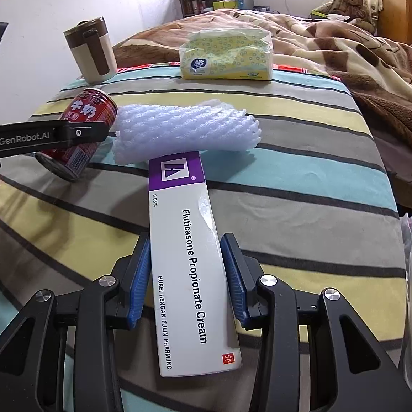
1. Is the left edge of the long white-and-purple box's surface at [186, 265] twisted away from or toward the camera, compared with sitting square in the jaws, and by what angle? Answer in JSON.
{"direction": "away", "degrees": 9}
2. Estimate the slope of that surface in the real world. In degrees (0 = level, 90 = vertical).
1°
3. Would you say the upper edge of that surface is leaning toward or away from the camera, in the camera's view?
Away
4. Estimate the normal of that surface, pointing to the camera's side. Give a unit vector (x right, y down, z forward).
(-0.07, -0.56, -0.83)
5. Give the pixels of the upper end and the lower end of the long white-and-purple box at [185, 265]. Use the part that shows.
[173, 153] and [198, 375]
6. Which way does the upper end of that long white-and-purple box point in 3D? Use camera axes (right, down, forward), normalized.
(-0.16, -0.81, 0.56)
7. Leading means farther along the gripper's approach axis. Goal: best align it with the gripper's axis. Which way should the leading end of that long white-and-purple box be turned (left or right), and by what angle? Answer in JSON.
{"turn": "right", "degrees": 7}
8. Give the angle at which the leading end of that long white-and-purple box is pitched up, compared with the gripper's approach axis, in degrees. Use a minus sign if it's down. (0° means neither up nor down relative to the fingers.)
35
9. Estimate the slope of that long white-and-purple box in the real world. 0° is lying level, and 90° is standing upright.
1°
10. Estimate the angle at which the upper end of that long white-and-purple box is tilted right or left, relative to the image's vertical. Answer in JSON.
{"direction": "left", "degrees": 6}
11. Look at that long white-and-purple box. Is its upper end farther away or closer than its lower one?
Farther away
